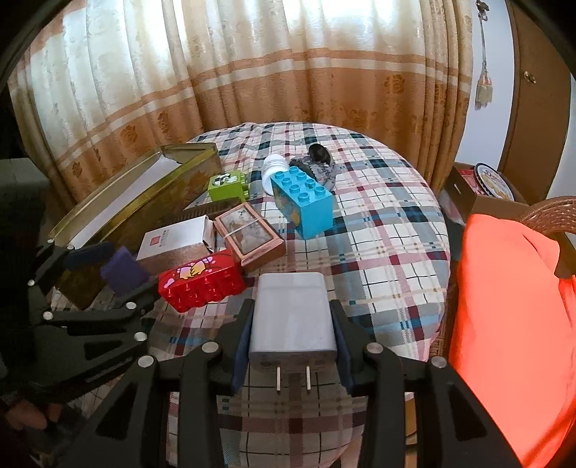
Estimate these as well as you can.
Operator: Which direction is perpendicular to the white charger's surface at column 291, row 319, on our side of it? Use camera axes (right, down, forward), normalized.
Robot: x=-0.01, y=-0.86, z=-0.51
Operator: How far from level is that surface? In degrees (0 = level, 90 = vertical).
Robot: 15 degrees.
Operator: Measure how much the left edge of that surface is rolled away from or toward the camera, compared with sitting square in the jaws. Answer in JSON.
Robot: {"direction": "away", "degrees": 1}
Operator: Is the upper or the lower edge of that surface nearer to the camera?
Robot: The lower edge.
